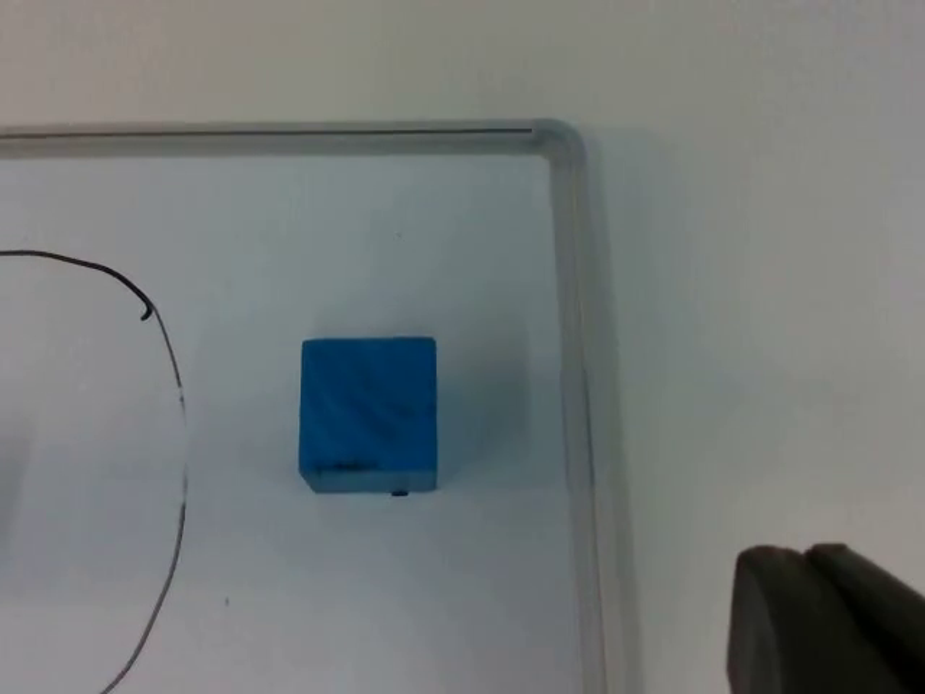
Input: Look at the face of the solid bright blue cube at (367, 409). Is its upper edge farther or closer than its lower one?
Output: Farther.
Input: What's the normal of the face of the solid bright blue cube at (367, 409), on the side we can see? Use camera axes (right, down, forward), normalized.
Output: (0.02, -0.33, -0.94)
